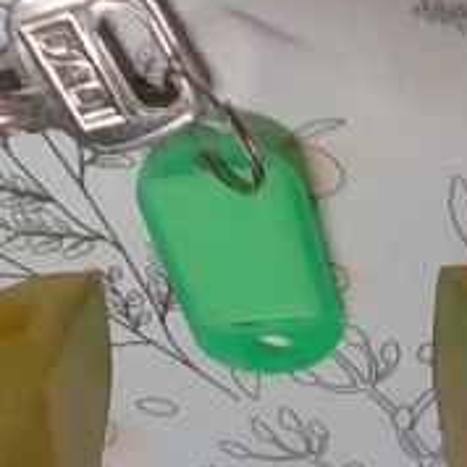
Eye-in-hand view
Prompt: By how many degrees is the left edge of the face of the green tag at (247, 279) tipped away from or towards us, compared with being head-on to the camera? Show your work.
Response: Normal (right, down, forward): (-0.06, 0.77, -0.63)
Result: 4 degrees away from us

